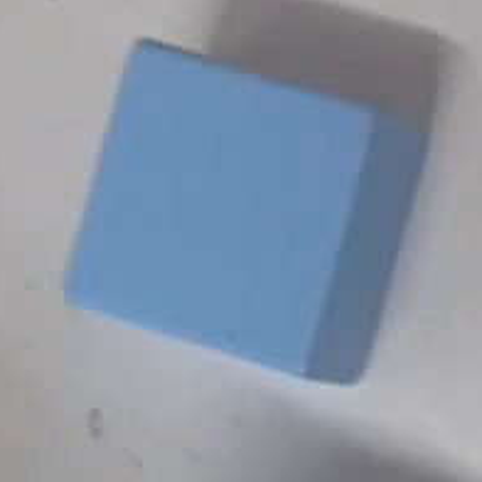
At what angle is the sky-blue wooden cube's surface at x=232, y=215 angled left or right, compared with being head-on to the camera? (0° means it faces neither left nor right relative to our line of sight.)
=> 27 degrees left
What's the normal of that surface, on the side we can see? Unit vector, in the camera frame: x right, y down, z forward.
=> x=-0.45, y=-0.11, z=-0.89
